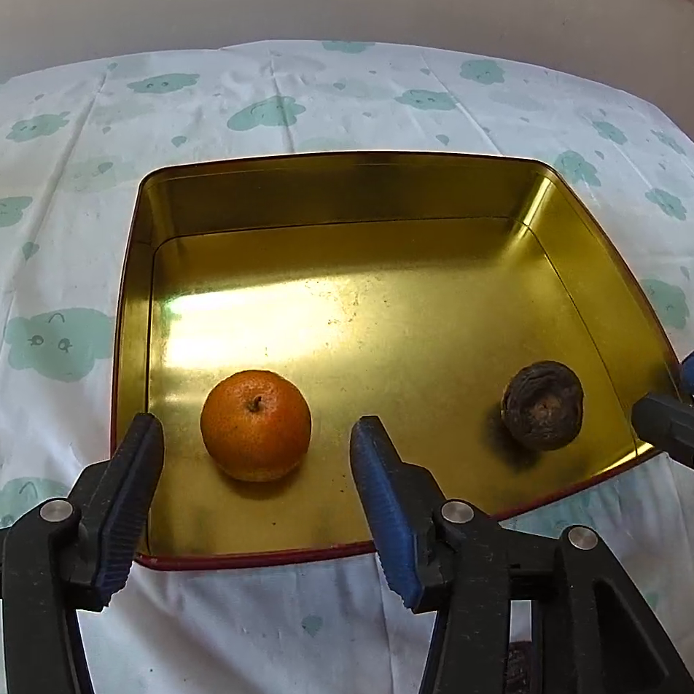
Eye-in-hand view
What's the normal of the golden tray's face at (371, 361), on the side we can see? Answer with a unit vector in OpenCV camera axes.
x=0.15, y=-0.52, z=-0.84
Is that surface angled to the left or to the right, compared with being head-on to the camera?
to the right
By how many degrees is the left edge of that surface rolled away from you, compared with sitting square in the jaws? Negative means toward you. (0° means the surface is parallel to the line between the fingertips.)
2
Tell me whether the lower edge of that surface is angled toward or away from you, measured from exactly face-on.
toward me
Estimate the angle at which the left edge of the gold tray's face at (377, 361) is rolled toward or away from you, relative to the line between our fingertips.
away from me by 2 degrees
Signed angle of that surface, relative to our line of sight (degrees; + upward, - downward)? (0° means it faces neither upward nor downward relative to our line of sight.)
31
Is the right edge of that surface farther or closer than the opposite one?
farther
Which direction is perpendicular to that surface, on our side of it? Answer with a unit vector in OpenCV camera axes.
x=0.14, y=-0.52, z=-0.84
